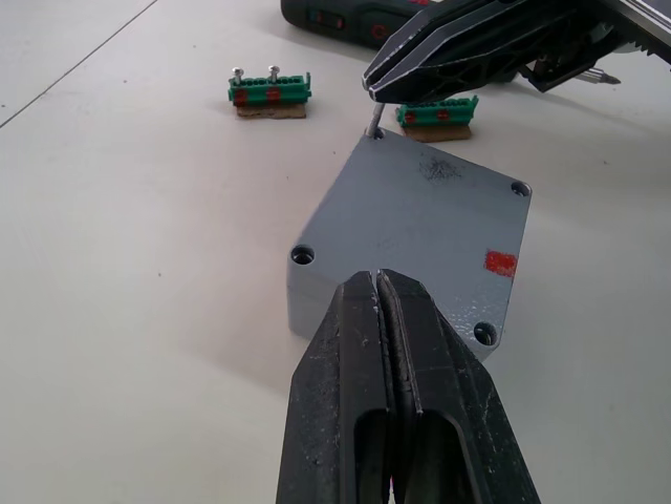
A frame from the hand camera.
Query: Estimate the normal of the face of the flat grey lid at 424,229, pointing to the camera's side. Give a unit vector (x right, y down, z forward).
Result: (0.10, -0.52, -0.85)
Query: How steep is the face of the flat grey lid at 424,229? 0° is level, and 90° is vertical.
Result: 1 degree.
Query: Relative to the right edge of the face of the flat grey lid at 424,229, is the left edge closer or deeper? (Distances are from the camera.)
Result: Closer.
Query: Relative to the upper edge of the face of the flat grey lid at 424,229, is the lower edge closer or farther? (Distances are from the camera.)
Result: Closer.
